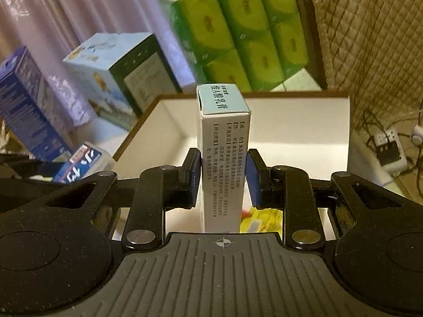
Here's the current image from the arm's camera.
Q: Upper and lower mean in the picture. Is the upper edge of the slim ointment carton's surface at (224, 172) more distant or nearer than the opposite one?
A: nearer
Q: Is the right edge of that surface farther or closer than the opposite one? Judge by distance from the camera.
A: farther
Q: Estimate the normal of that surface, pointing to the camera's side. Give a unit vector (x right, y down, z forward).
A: (0.10, 0.65, -0.76)
